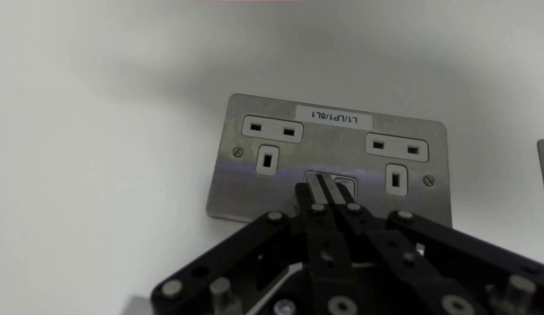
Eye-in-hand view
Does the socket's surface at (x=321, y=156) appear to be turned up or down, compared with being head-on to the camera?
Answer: up
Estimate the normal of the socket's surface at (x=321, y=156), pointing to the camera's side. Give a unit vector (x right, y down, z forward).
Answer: x=0.03, y=-0.35, z=-0.94
